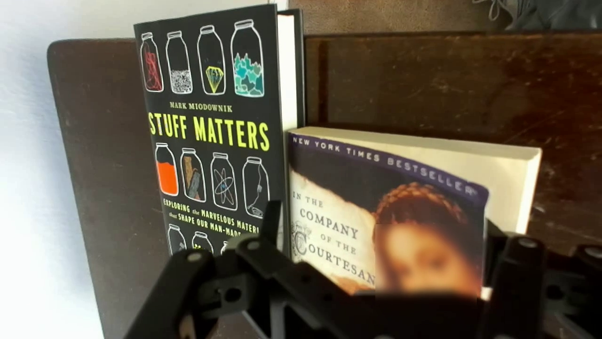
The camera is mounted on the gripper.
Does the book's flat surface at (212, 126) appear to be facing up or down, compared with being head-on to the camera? Down
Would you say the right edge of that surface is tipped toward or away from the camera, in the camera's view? Toward
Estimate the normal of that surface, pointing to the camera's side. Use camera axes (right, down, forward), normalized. x=-0.57, y=0.26, z=-0.78
